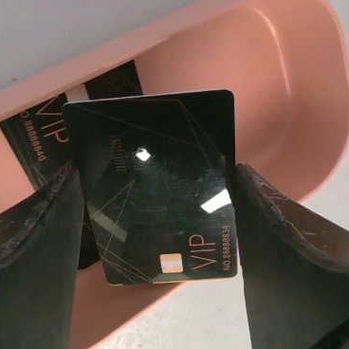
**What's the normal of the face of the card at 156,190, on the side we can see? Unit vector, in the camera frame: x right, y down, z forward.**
[0.00, 0.56, -0.83]

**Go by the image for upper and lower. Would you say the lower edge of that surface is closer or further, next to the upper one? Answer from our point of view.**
further

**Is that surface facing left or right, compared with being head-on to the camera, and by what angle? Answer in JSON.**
{"direction": "left", "degrees": 3}

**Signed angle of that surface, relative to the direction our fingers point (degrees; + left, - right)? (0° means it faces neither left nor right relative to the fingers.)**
1

